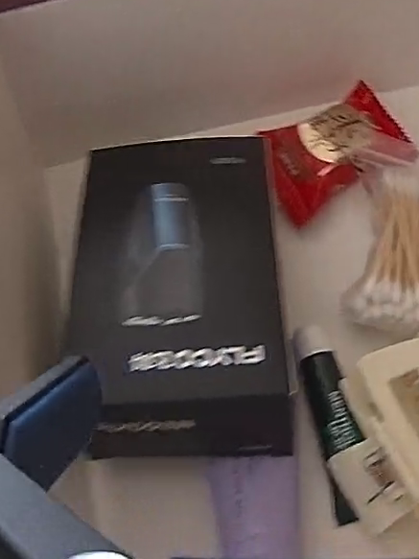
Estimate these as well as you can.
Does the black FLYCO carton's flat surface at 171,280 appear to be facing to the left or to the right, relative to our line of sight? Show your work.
Normal (right, down, forward): x=-0.08, y=-0.59, z=-0.80
Result: left
